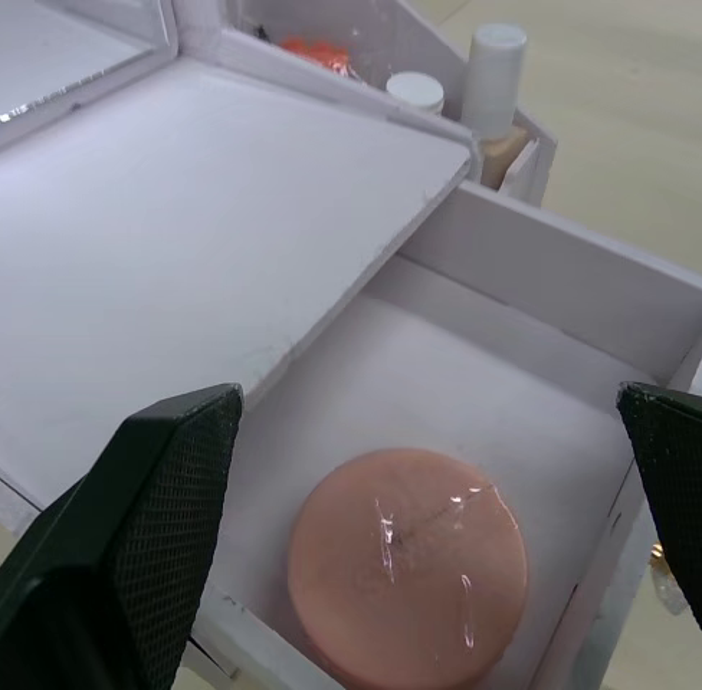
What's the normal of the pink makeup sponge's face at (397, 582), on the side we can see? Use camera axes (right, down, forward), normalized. (-0.02, -0.64, -0.77)
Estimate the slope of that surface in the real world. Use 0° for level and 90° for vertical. 1 deg
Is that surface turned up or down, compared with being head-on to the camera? Up
